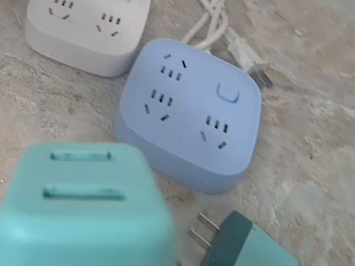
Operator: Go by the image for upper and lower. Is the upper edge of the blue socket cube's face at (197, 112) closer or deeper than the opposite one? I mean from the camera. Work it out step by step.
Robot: Normal (right, down, forward): [0.29, -0.52, -0.80]
Result: deeper
